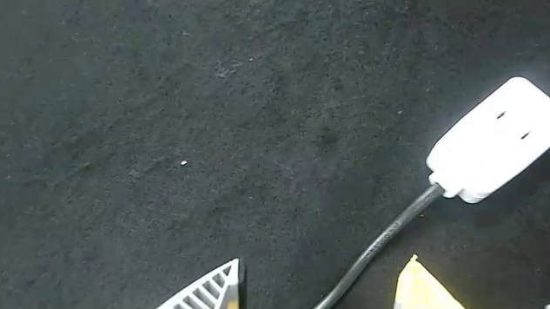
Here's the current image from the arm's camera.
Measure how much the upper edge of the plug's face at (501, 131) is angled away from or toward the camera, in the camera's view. 25° away from the camera
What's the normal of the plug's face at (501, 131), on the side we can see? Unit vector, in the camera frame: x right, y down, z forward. (-0.09, -0.36, -0.93)
